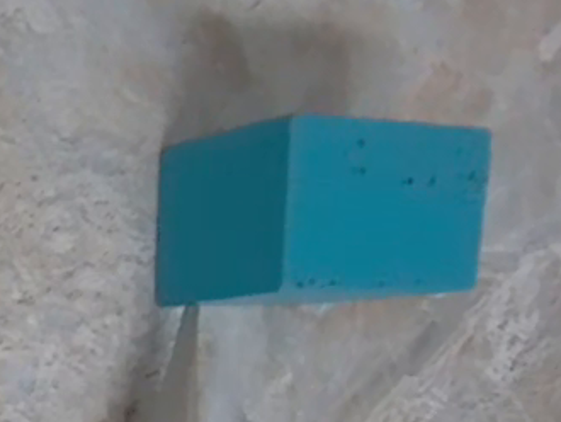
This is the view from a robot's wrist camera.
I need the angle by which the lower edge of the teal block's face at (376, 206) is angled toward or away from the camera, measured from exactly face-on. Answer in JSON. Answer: {"direction": "toward", "degrees": 7}
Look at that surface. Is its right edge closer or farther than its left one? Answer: Farther
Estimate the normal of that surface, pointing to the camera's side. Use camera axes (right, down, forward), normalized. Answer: (0.79, -0.08, -0.61)
